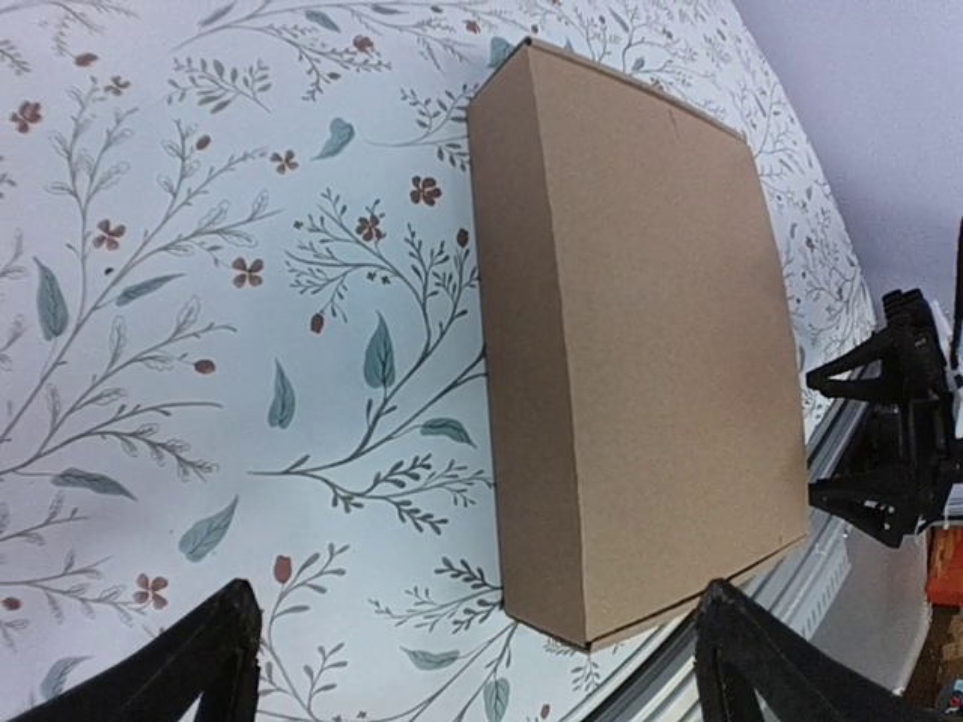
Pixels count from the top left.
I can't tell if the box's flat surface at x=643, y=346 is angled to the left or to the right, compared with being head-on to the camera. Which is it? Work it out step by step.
Normal (right, down, forward): [0.46, -0.15, -0.88]
Result: Right.

